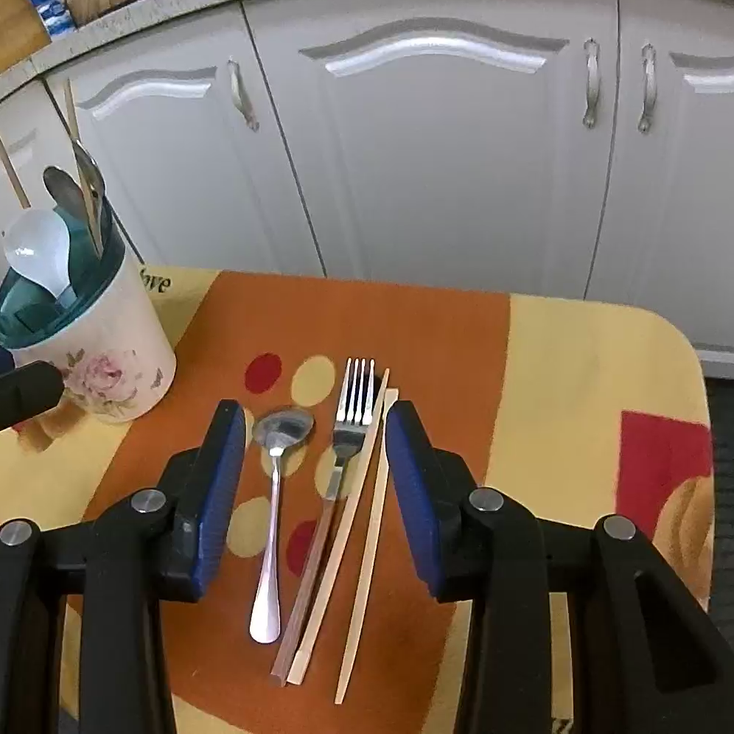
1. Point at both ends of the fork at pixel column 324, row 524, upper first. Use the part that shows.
column 367, row 358 and column 276, row 684
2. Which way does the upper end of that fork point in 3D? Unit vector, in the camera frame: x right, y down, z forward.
[0.18, -0.80, 0.57]
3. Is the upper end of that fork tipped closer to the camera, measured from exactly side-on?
No
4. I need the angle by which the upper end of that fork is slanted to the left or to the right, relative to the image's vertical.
16 deg right
